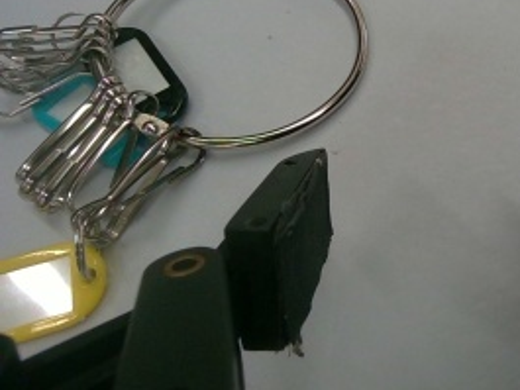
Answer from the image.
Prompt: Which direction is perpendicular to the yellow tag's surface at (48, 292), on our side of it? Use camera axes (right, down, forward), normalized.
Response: [-0.30, -0.28, -0.91]

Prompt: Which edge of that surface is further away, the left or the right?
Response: Left.

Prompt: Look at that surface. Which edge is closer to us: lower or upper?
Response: Lower.

